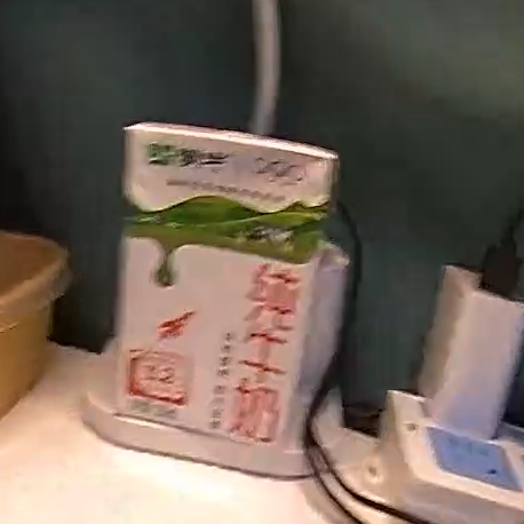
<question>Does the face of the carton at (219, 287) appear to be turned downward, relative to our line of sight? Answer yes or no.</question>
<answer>yes</answer>
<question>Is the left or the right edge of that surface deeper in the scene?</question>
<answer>left</answer>
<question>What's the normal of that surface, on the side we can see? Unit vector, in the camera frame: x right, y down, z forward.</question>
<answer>(-0.12, 0.19, -0.98)</answer>
